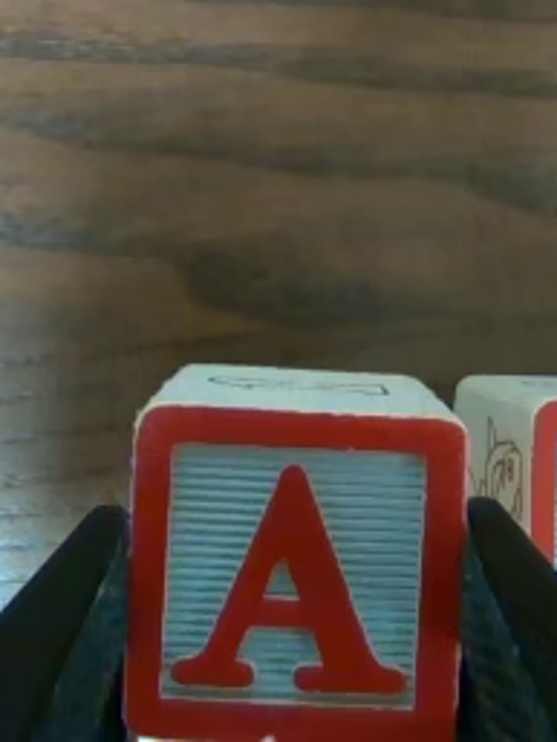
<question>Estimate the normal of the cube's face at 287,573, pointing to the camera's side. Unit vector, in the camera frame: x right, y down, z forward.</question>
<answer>x=0.06, y=0.01, z=-1.00</answer>
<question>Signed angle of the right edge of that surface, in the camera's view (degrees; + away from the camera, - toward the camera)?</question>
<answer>4</answer>
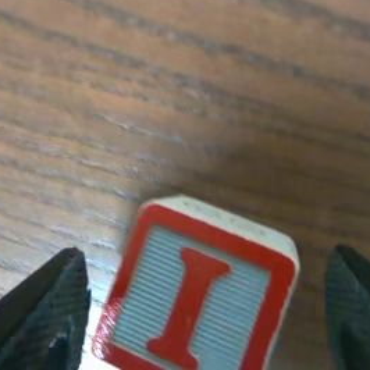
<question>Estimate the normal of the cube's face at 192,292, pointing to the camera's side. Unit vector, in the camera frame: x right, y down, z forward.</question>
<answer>x=-0.20, y=0.02, z=-0.98</answer>
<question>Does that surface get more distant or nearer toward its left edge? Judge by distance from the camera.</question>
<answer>More distant.</answer>
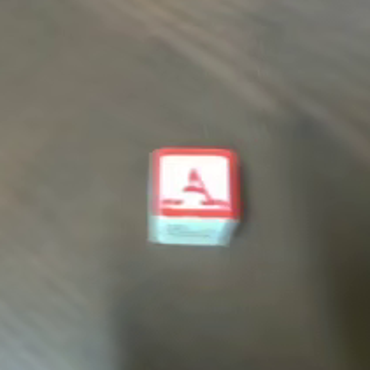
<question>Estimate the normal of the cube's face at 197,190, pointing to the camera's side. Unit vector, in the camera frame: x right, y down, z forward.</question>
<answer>x=0.07, y=-0.43, z=-0.90</answer>
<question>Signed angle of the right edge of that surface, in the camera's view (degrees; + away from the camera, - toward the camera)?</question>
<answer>5</answer>
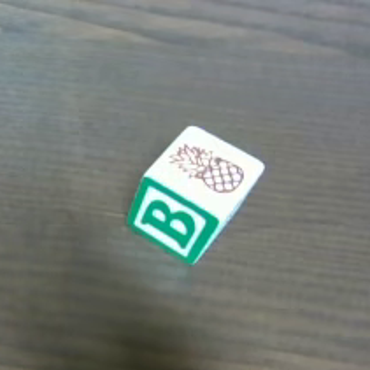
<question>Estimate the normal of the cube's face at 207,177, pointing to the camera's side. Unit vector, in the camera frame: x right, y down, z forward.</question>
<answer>x=0.27, y=-0.63, z=-0.73</answer>
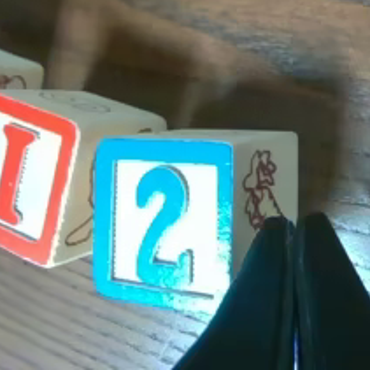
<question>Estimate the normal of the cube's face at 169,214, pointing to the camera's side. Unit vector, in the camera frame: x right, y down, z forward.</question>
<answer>x=-0.55, y=0.13, z=-0.82</answer>
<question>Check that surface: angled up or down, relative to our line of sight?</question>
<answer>Down.</answer>
